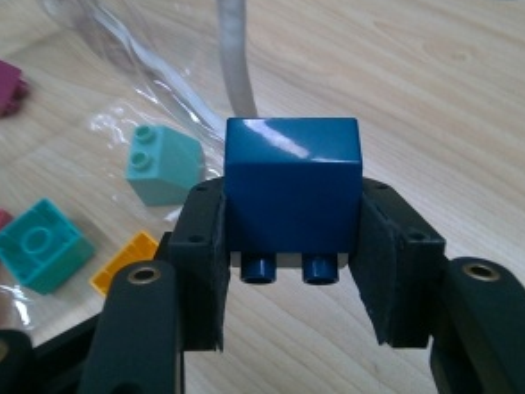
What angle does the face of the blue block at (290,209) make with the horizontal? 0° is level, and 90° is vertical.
45 deg
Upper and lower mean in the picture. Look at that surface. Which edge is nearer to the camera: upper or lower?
the upper edge
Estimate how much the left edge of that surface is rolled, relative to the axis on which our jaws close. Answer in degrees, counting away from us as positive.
3
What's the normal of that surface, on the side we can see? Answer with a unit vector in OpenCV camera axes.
[-0.02, 0.28, -0.96]
